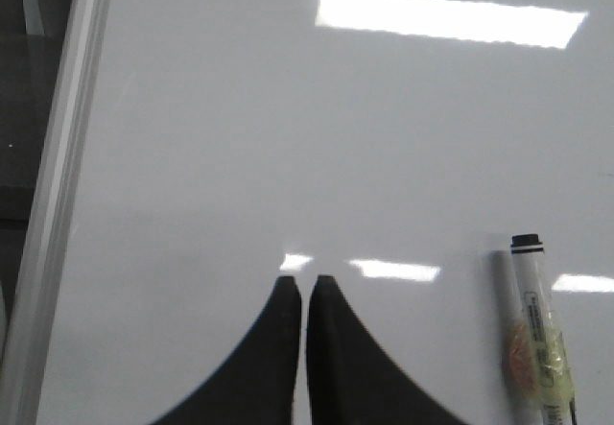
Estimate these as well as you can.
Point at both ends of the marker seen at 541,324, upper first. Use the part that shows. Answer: 522,235 and 562,424
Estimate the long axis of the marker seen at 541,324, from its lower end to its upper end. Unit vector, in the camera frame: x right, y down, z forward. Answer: [-0.10, -0.98, 0.17]
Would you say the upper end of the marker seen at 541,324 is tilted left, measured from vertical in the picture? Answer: yes
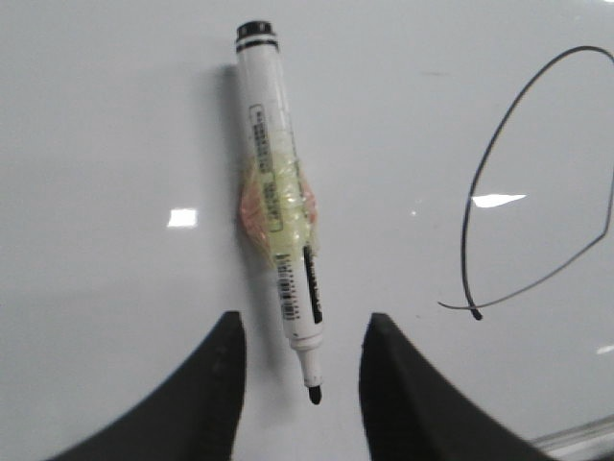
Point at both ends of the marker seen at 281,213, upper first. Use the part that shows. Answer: 246,22 and 316,404
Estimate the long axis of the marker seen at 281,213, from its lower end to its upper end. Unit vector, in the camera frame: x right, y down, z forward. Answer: [-0.18, -0.98, -0.09]
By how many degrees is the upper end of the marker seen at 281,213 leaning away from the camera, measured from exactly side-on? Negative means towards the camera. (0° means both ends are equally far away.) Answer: -3
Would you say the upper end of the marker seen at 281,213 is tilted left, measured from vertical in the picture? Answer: yes
